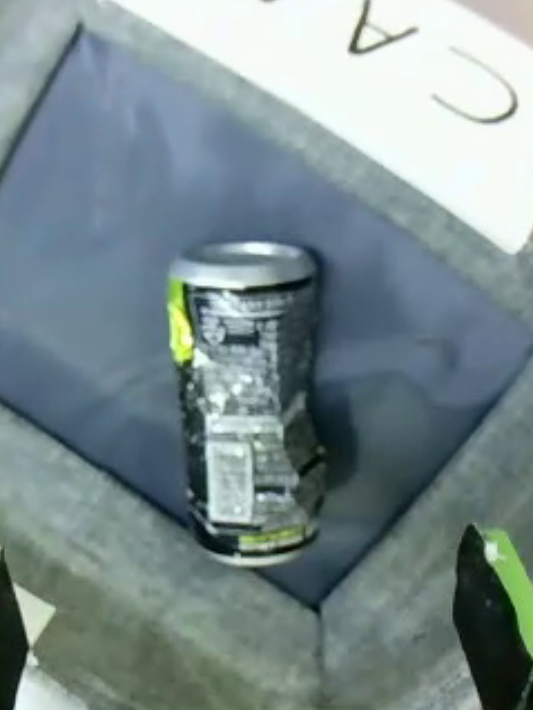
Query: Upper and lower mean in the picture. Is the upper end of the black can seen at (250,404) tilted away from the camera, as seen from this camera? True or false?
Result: False
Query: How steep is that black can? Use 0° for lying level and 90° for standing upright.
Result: 2 deg
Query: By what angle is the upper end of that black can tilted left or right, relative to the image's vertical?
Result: 1 deg left
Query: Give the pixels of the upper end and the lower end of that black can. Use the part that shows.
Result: (247,242) and (252,566)
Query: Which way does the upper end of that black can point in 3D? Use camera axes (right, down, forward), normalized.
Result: [-0.01, -0.94, -0.35]
